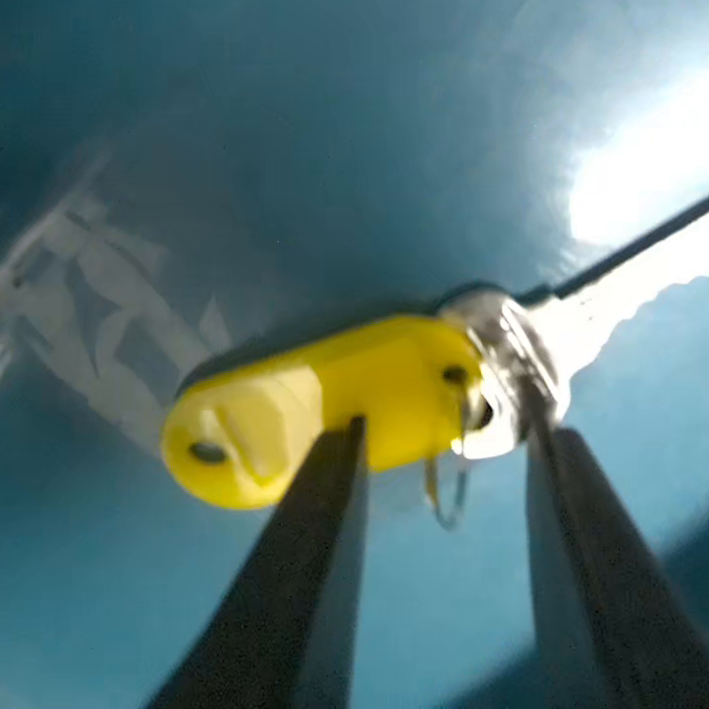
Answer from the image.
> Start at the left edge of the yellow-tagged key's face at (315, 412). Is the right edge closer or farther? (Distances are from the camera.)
Closer
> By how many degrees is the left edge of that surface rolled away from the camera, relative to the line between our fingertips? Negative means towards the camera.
-1
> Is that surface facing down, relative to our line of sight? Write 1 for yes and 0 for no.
1
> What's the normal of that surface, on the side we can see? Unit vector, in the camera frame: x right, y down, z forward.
x=-0.08, y=0.54, z=-0.84
